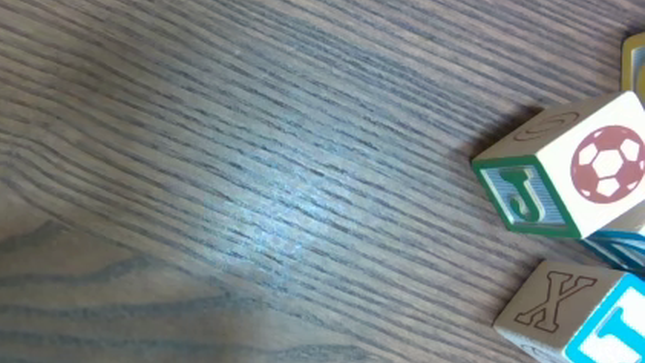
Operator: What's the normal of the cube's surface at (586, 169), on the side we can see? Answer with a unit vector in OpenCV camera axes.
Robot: (0.32, -0.03, -0.95)
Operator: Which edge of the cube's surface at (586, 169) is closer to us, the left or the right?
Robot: The left edge
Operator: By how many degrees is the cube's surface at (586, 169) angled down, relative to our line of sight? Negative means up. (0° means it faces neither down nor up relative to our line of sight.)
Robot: -1
